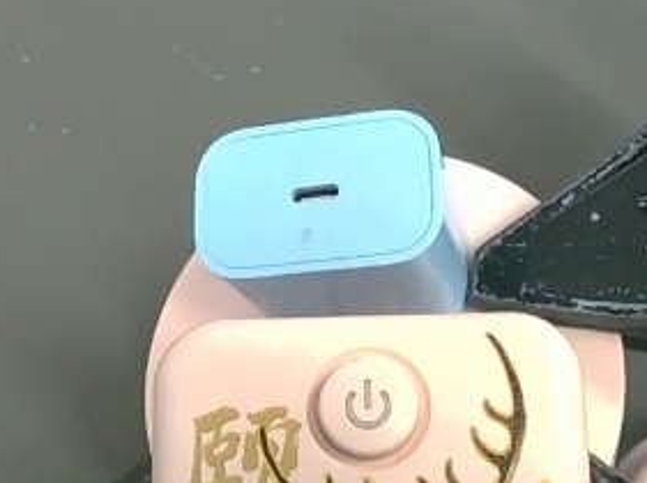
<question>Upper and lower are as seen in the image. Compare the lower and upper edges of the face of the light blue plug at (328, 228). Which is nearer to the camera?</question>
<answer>The lower edge.</answer>
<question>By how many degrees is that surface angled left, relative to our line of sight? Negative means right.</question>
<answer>17</answer>
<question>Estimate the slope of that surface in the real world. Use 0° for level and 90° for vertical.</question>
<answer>29°.</answer>
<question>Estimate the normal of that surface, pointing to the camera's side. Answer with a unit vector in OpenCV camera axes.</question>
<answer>(-0.27, -0.44, -0.86)</answer>
